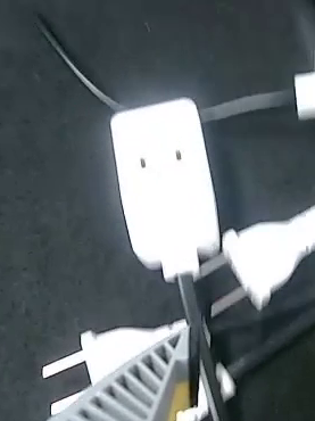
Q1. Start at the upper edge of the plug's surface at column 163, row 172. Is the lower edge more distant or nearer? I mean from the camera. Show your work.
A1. Normal (right, down, forward): (-0.19, -0.34, -0.92)
Result: nearer

